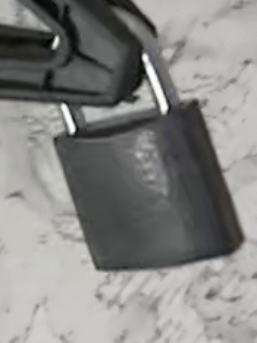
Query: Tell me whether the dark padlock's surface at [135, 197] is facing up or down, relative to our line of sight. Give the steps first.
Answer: Normal (right, down, forward): [-0.50, 0.31, -0.81]
Result: Down
